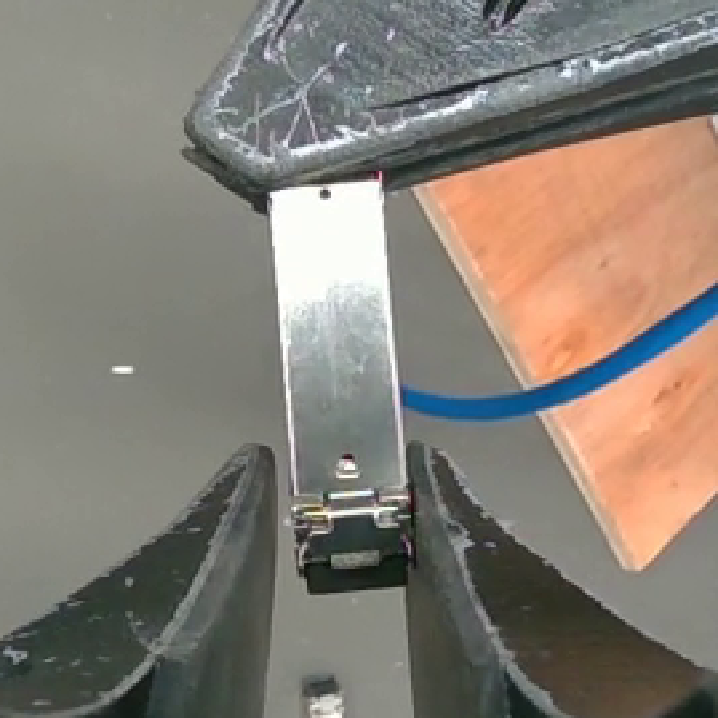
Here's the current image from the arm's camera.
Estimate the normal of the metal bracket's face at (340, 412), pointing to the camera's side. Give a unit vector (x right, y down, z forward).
x=0.03, y=-0.01, z=-1.00
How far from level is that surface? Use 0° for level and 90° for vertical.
26 degrees
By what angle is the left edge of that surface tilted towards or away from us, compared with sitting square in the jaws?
towards by 1 degree
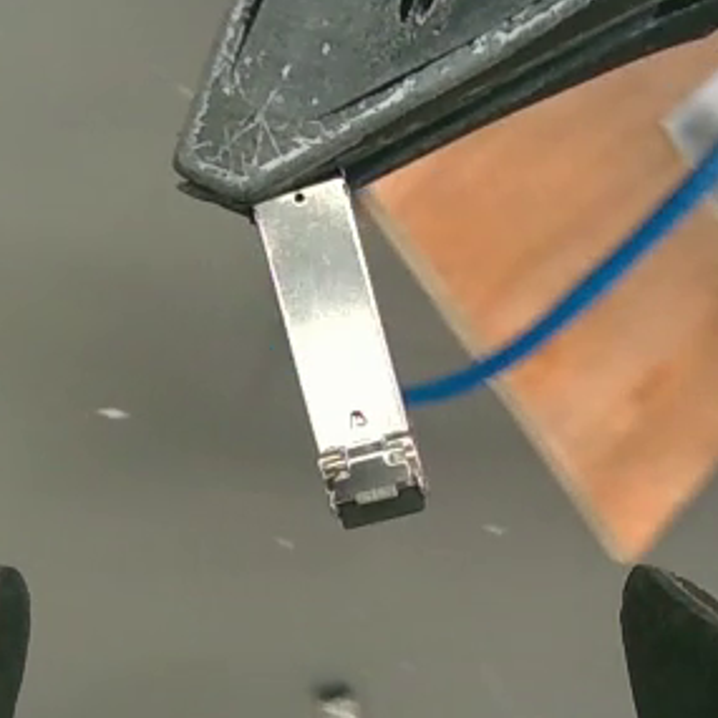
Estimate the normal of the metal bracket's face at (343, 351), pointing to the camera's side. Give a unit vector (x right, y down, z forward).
x=-0.09, y=0.01, z=-1.00
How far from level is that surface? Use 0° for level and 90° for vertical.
33 degrees
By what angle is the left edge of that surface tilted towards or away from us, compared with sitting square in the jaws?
away by 6 degrees
